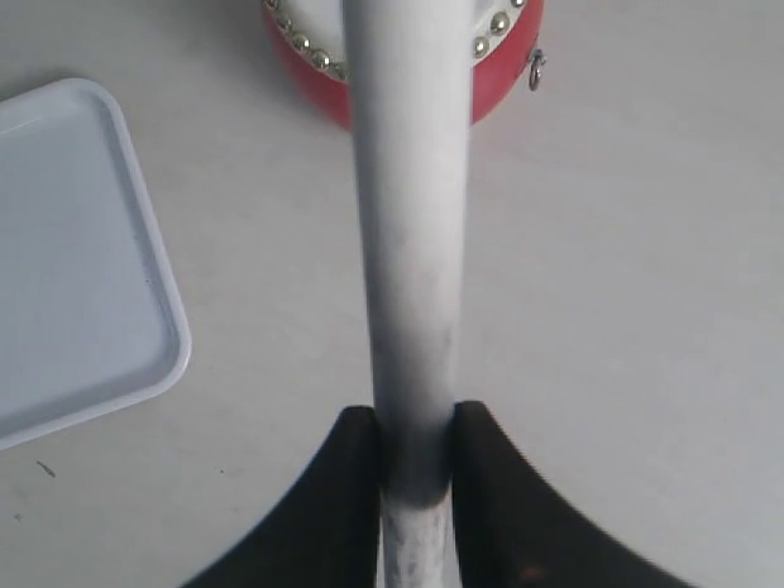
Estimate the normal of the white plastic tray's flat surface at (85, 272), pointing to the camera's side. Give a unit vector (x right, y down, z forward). [-0.08, -0.03, -1.00]
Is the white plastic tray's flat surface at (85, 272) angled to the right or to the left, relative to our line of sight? left
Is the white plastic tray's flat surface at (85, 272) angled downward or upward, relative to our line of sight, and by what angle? up by 4°
